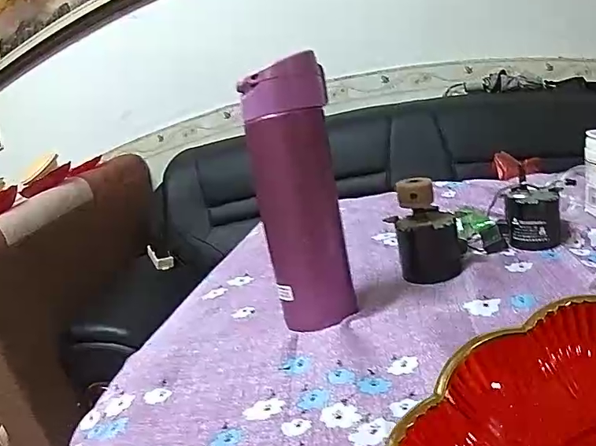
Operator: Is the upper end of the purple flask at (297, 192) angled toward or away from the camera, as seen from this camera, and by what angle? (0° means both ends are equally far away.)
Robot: Toward by 3°.
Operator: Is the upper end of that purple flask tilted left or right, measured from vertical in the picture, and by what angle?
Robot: Left by 10°.
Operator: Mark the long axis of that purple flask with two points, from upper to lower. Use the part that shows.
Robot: (275, 57) and (324, 328)
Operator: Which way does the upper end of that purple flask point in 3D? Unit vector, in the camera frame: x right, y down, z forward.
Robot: (-0.20, -0.97, -0.12)
